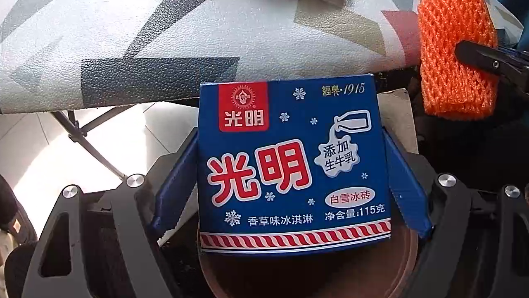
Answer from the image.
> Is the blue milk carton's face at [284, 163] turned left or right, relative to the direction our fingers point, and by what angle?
Left by 1°.
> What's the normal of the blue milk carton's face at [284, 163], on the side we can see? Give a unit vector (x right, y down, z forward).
[-0.09, -0.07, -0.99]
